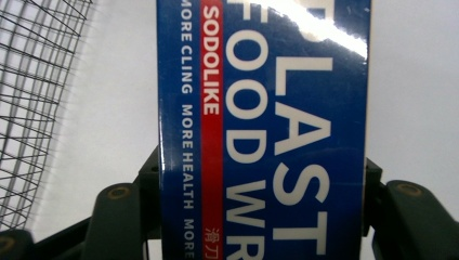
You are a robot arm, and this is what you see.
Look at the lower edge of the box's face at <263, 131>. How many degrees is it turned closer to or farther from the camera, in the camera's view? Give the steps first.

Normal (right, down, forward): x=0.00, y=0.08, z=-1.00
Result: 5 degrees farther from the camera

